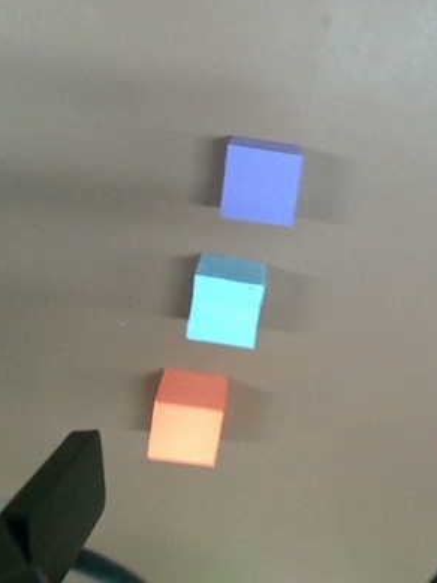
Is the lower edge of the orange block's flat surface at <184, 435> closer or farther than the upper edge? farther
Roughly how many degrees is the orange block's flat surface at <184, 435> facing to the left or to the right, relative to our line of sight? left by 9 deg
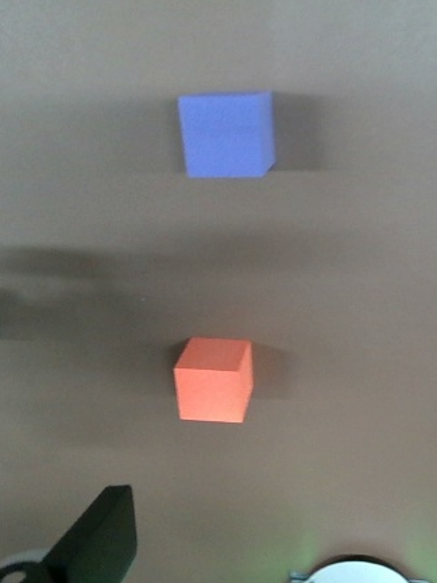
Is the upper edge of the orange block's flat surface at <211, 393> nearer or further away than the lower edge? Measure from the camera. nearer
